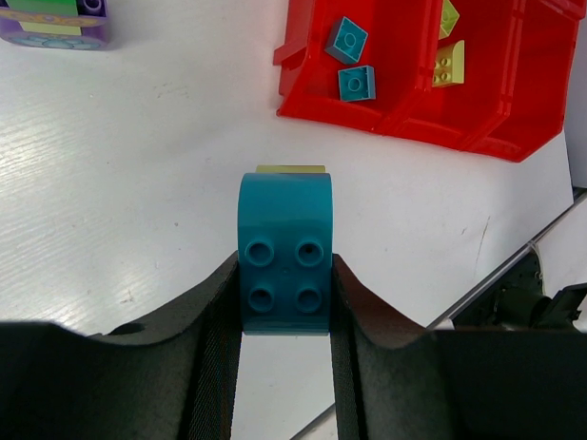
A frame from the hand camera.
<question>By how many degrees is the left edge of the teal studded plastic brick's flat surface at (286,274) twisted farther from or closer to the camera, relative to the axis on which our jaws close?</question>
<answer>Closer by 1 deg</answer>
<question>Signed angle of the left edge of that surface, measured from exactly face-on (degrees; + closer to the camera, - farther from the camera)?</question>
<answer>-2</answer>
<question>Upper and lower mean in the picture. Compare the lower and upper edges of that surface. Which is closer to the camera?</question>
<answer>Upper</answer>
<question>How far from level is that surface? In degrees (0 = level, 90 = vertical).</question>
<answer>28 deg</answer>
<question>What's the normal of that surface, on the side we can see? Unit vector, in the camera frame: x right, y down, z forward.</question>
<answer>[-0.02, 0.22, -0.97]</answer>
